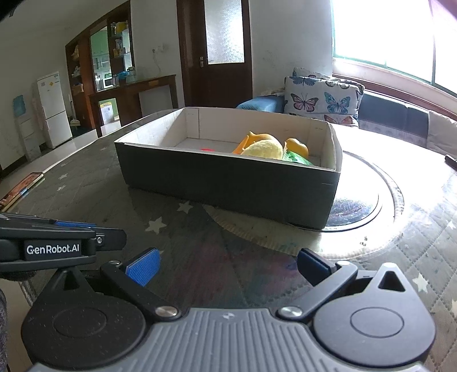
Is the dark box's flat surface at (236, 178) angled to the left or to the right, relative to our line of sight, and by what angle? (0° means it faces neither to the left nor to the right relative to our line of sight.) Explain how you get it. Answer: Normal (right, down, forward): x=-0.35, y=0.55, z=-0.76
Result: to the left by 22°
